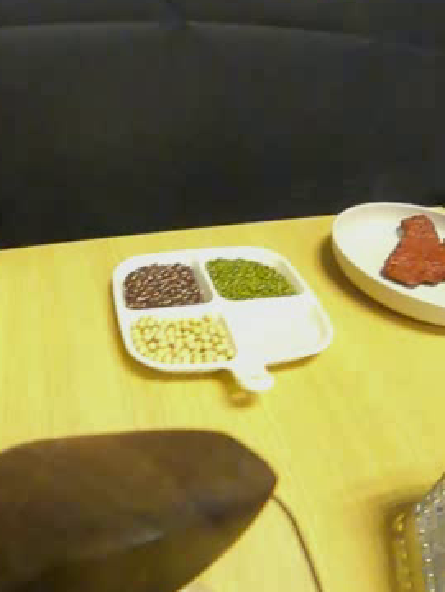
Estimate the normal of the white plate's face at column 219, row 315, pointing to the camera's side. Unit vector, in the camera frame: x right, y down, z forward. (0.08, -0.81, -0.58)
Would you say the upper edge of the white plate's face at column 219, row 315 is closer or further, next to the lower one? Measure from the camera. further
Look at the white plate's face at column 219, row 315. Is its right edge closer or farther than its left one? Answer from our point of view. farther
